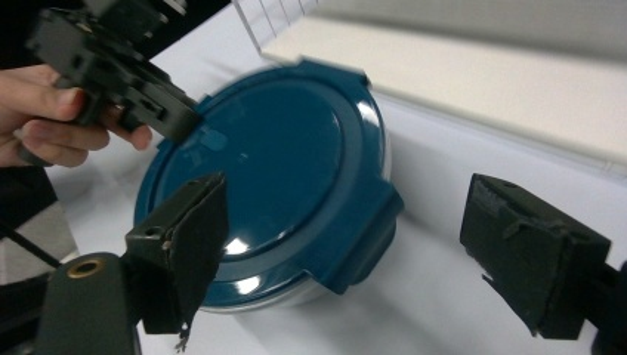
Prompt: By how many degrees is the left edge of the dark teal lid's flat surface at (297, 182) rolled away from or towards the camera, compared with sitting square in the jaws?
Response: 22 degrees away from the camera

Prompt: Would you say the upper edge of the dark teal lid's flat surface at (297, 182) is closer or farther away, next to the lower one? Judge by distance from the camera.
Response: farther away

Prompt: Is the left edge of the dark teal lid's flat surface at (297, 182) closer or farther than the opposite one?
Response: farther

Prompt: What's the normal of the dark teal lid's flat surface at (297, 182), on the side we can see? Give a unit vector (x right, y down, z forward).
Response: (-0.36, -0.51, -0.78)

